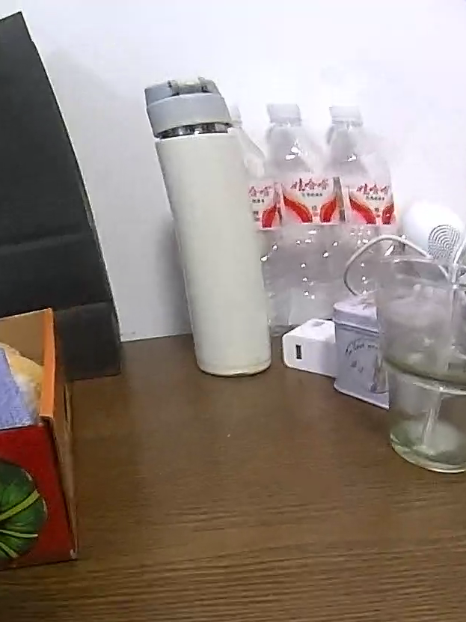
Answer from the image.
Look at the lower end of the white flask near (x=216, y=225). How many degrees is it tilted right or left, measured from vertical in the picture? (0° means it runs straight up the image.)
right by 11 degrees
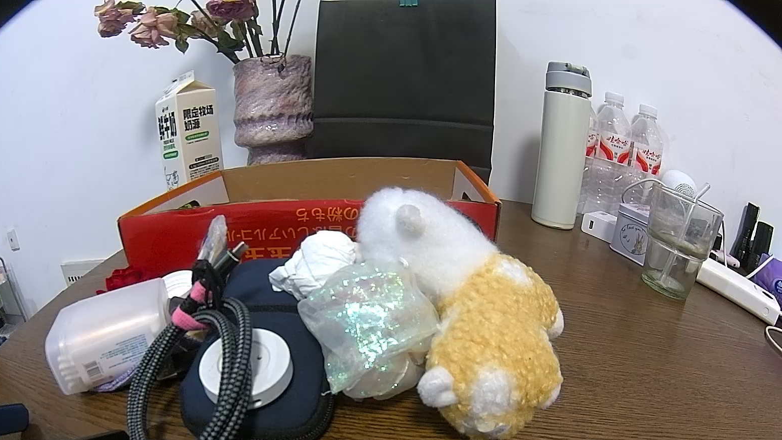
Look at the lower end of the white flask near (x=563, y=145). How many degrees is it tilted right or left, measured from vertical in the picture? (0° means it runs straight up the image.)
left by 5 degrees
